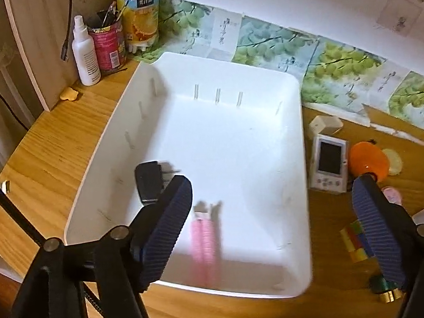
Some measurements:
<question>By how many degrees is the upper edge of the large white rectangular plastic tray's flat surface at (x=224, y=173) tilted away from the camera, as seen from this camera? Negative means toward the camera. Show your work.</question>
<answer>Normal (right, down, forward): [0.05, -0.52, -0.85]
Result: 28</answer>
